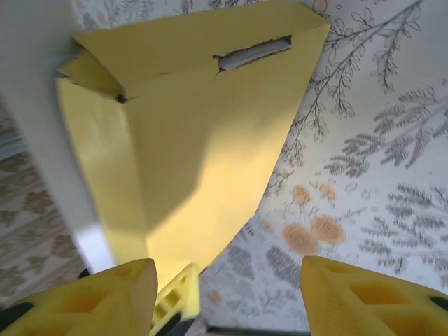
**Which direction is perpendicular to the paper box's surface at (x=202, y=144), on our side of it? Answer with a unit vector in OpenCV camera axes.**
[0.74, 0.53, -0.42]

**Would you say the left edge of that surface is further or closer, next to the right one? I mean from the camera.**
closer

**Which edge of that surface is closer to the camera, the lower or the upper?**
upper

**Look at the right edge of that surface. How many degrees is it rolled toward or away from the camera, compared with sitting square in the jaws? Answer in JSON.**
{"direction": "away", "degrees": 47}

